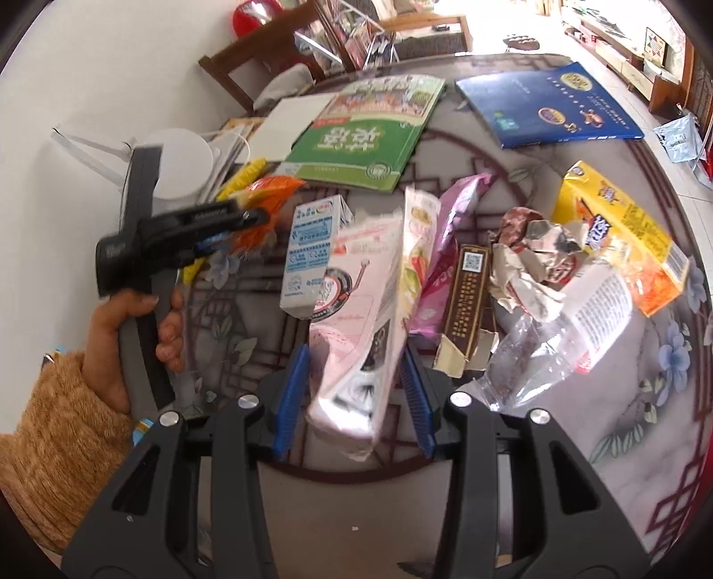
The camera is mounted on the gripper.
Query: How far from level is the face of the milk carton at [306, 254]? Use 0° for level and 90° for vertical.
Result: 1°
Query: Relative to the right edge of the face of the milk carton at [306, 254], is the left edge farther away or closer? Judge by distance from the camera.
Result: farther away
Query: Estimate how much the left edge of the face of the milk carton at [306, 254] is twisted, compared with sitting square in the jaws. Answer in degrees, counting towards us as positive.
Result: -23
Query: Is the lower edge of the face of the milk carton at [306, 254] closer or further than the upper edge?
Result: closer
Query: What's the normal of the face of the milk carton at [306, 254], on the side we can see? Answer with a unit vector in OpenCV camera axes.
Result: [-0.38, -0.37, -0.85]
